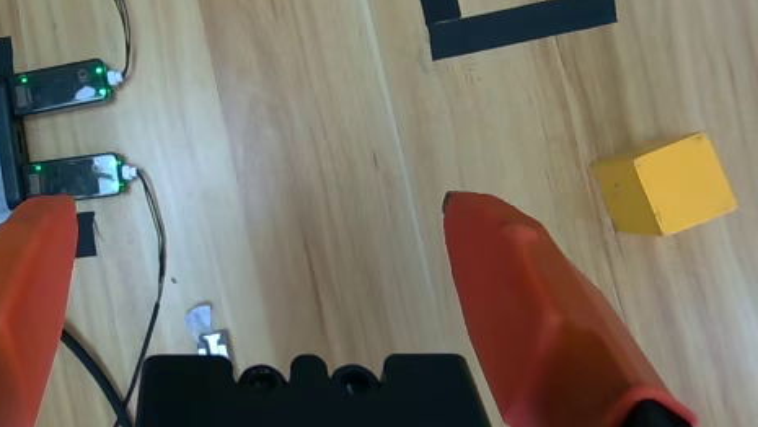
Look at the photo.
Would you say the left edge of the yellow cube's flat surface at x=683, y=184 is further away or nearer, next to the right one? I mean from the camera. Nearer
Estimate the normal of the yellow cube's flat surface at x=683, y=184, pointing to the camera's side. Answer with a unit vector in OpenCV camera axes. [0.16, 0.03, -0.99]
